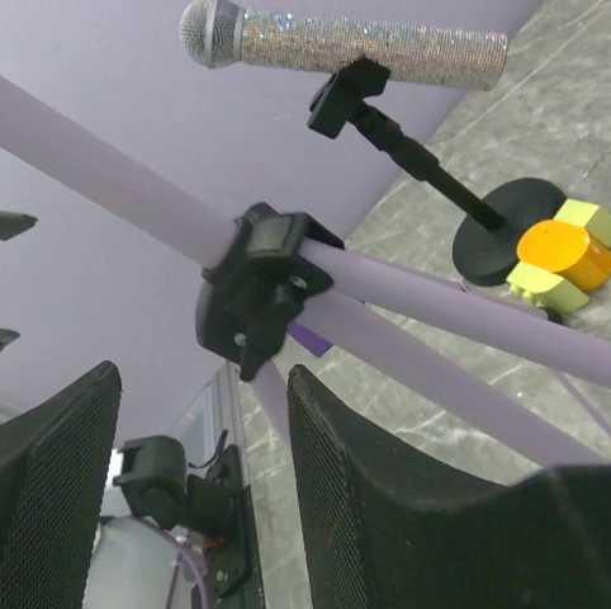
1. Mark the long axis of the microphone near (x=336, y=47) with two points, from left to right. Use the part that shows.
(x=180, y=38) and (x=506, y=58)
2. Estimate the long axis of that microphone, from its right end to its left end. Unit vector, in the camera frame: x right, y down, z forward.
(-0.99, -0.11, -0.03)
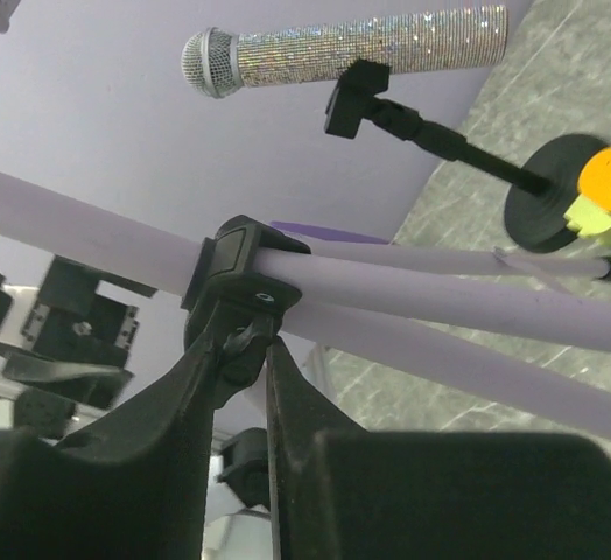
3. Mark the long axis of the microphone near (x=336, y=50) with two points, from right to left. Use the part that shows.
(x=507, y=34) and (x=181, y=66)
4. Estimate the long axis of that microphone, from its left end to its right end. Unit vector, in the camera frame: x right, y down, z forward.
(0.99, 0.01, -0.16)
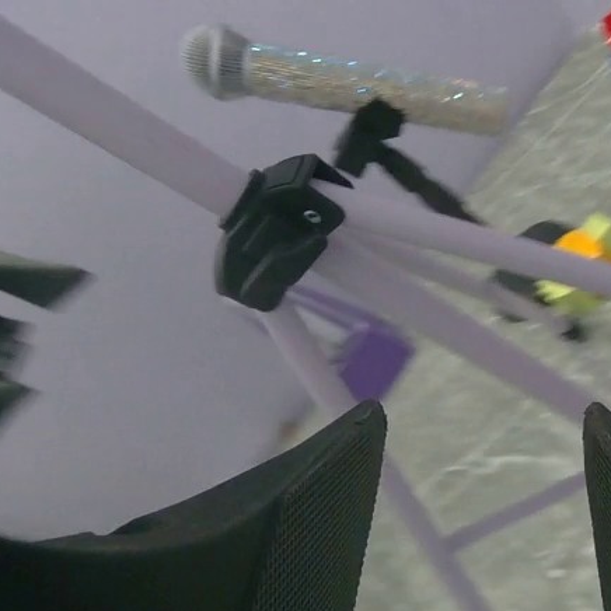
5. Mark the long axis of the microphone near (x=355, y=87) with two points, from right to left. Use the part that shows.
(x=507, y=115) and (x=181, y=54)
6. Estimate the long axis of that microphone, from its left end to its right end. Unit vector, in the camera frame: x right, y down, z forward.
(0.99, 0.11, -0.08)
